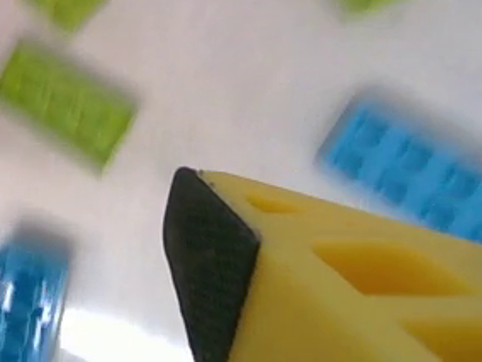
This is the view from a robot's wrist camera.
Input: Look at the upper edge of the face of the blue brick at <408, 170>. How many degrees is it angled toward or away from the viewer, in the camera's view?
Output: 5 degrees toward.
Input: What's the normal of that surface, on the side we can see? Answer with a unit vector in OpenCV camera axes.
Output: x=0.02, y=0.11, z=-0.99
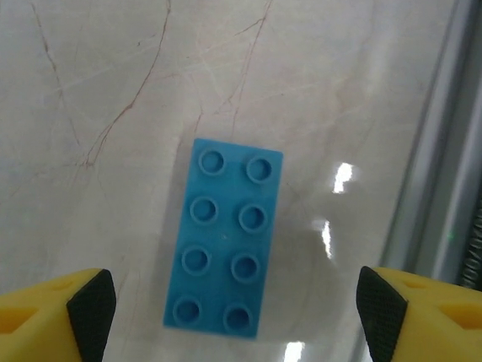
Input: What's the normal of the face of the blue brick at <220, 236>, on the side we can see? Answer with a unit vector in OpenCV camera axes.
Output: x=0.05, y=-0.01, z=-1.00
